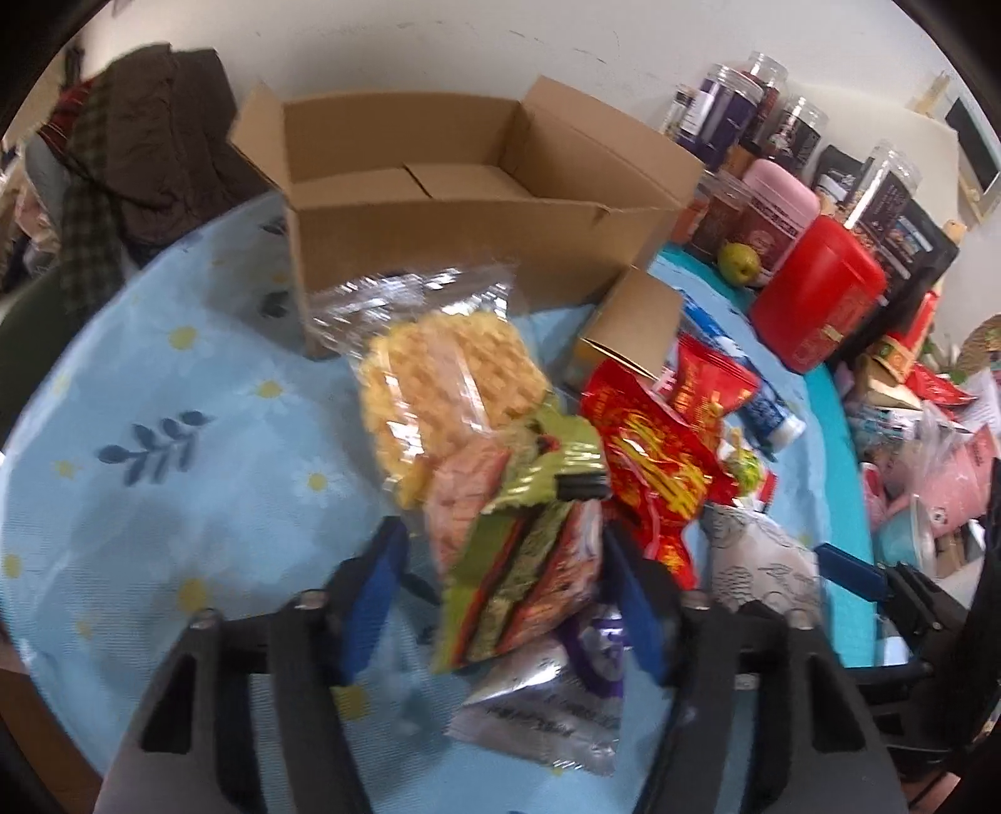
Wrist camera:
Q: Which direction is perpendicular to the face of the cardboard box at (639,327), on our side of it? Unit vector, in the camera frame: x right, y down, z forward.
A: x=0.20, y=-0.58, z=-0.79
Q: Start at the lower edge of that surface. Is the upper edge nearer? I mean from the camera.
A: No.
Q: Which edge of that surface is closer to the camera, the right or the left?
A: Left.
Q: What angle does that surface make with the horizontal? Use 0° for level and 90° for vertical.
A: 3°.
